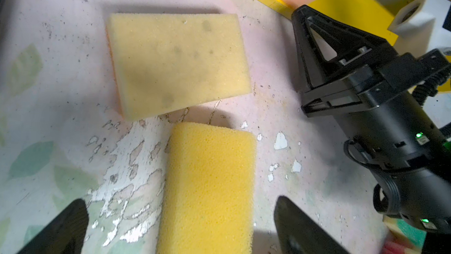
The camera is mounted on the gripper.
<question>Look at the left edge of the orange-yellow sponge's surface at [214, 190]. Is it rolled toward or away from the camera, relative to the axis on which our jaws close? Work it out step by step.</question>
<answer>Normal (right, down, forward): (0.60, 0.02, -0.80)
Line between the fingertips: (0.97, -0.02, 0.23)
Result: toward the camera</answer>
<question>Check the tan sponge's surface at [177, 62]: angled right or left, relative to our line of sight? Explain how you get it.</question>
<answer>Normal (right, down, forward): (0.61, 0.04, -0.79)
Result: right</answer>
